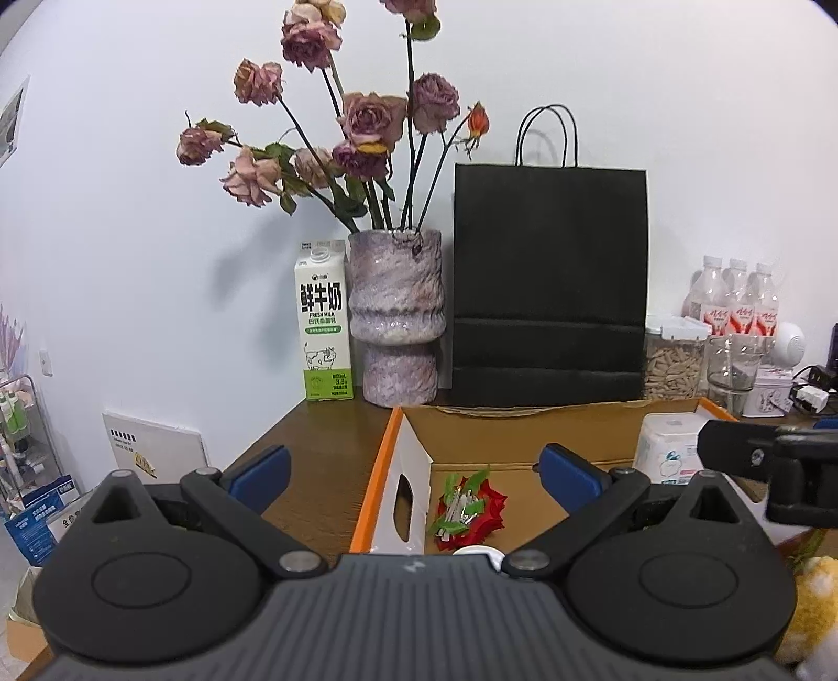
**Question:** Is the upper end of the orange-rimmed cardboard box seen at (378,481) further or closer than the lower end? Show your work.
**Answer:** Ends: upper (397,407); lower (358,555)
Axis, lower to upper (right, down, forward): [0.06, -0.24, 0.97]
Result: further

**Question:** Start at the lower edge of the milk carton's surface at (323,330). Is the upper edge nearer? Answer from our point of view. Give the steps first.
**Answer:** Normal (right, down, forward): [0.06, 0.21, -0.98]
Result: yes

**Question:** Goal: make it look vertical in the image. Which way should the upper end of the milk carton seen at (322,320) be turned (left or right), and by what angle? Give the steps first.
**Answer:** Ends: upper (316,239); lower (332,401)
Result: turn it 6° right

